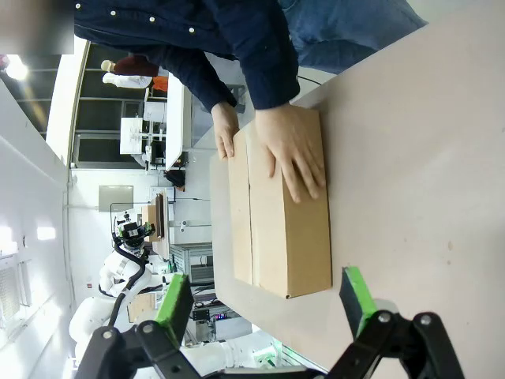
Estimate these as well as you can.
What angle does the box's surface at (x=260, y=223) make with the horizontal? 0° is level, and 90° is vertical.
0°
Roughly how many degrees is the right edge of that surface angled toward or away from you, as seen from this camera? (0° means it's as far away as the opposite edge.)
62° toward me
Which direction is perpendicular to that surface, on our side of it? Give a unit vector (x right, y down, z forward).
[-0.89, 0.00, -0.45]
